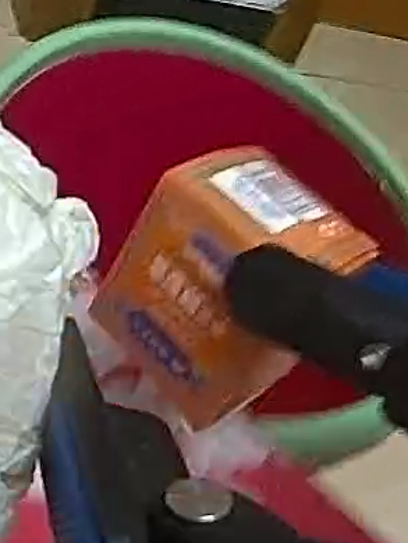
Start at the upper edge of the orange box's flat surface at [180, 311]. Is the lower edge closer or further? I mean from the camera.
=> further
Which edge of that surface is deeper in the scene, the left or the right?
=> the left edge
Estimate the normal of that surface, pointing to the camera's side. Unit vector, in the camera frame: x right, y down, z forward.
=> x=-0.51, y=0.13, z=-0.85
